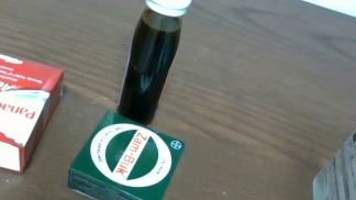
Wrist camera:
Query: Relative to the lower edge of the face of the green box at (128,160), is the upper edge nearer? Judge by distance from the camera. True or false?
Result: false
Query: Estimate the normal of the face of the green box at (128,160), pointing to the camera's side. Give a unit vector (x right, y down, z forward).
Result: (0.26, -0.74, -0.62)
